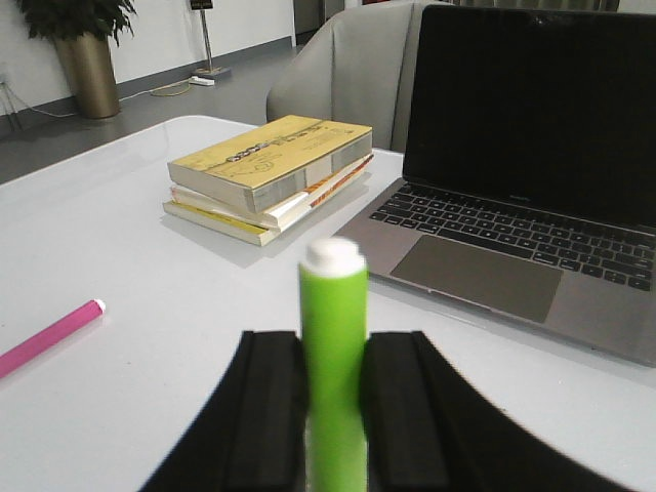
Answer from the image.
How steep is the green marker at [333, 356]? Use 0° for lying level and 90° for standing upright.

79 degrees

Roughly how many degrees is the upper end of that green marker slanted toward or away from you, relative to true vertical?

11 degrees away from me

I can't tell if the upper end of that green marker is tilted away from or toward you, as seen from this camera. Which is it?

toward me

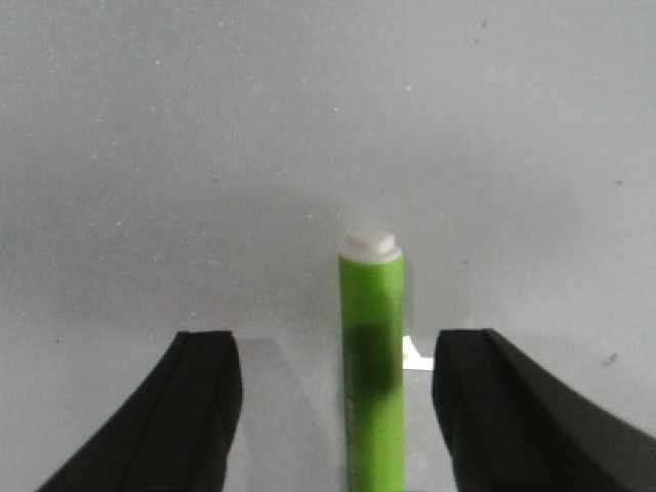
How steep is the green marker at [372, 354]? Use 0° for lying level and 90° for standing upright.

0 degrees

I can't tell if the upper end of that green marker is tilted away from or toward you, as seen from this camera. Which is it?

toward me

